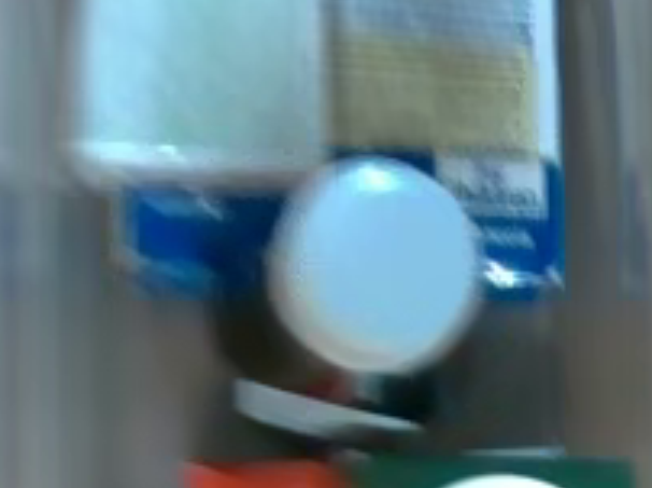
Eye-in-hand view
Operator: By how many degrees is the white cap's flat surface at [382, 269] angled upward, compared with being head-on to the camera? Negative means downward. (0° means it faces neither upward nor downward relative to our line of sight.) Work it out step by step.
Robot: Normal (right, down, forward): x=0.06, y=-0.18, z=-0.98
Result: 9
